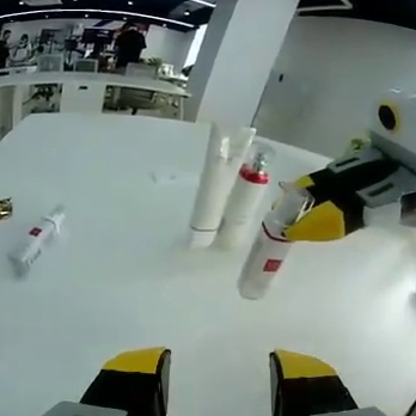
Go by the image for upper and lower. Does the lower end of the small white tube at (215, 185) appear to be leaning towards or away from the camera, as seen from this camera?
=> away
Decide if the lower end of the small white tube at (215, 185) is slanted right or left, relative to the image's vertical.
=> left
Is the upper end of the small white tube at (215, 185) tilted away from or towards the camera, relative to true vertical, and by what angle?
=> away by 2 degrees
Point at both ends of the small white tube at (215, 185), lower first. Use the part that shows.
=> (196, 249) and (234, 122)
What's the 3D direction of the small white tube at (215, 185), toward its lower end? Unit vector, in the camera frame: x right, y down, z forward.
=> (-0.25, 0.85, 0.47)
